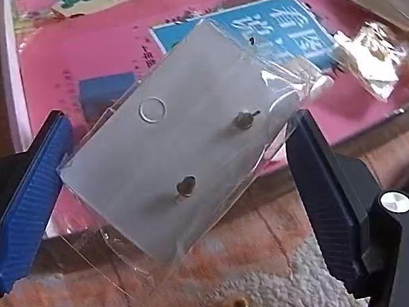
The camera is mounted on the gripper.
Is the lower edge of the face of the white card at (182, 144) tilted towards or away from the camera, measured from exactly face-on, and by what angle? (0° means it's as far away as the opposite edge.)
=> 14 degrees towards
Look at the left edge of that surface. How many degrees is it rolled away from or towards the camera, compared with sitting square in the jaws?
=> 3 degrees towards
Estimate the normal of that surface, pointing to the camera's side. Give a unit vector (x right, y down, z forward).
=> x=0.14, y=-0.22, z=-0.97
